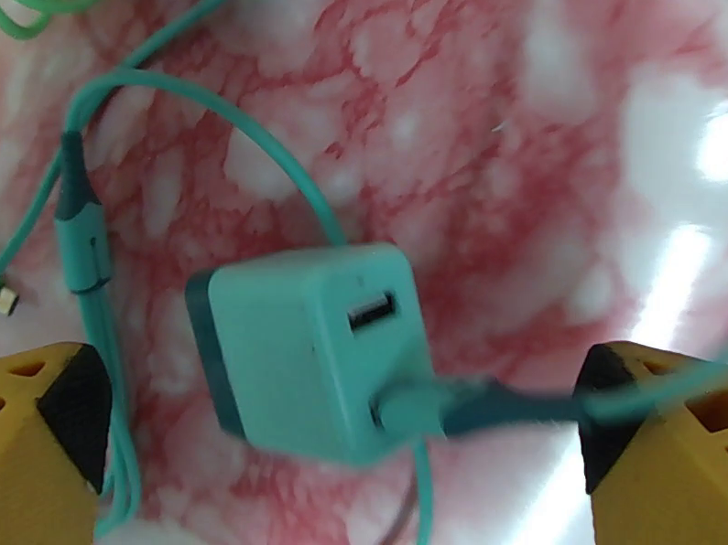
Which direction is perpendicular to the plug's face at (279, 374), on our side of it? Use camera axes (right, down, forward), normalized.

[-0.53, 0.32, -0.78]

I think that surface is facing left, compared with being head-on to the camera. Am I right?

Yes.

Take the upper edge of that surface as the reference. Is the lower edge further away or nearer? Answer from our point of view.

Further away.

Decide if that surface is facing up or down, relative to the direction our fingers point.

Up.

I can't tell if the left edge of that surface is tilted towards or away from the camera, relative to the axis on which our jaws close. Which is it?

Away from the camera.

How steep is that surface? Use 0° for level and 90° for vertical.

25°.

